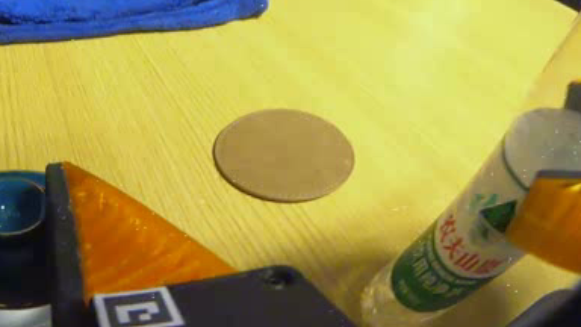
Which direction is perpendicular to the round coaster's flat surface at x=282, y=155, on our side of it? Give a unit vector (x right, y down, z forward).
(0.23, -0.68, -0.69)
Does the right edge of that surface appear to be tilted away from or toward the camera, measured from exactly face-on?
away
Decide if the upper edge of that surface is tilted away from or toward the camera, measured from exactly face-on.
away
